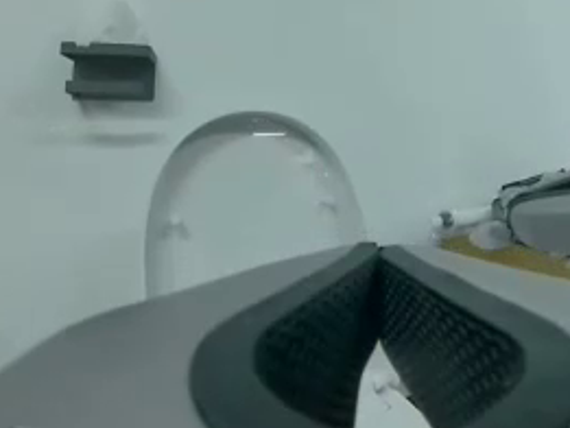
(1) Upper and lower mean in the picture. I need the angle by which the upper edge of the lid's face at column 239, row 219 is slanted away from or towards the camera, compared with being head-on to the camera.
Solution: 2° towards.
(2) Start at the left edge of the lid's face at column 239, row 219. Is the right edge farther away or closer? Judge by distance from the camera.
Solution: Farther away.
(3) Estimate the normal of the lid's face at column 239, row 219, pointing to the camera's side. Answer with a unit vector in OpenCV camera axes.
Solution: [0.30, 0.02, -0.95]
